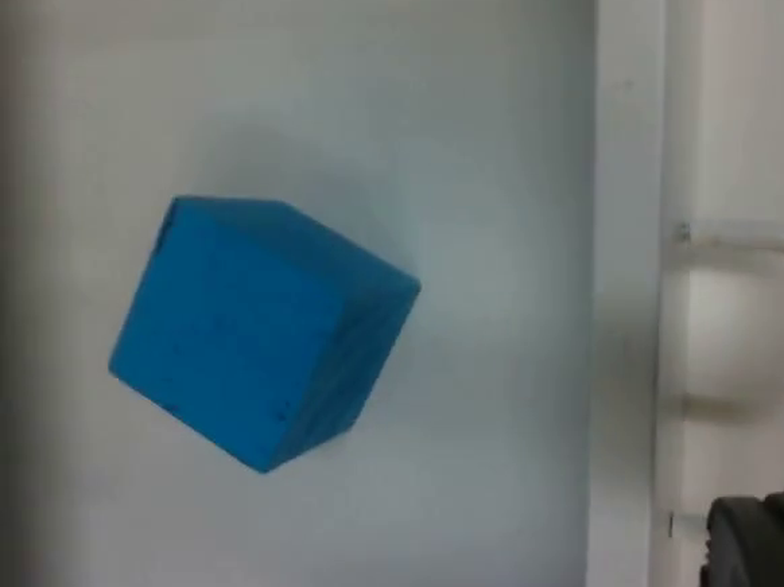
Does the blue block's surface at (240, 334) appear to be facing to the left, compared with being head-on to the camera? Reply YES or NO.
YES
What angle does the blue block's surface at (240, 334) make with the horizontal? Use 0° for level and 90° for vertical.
16 deg
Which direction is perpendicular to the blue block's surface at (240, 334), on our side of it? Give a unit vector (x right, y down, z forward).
(-0.27, 0.08, -0.96)
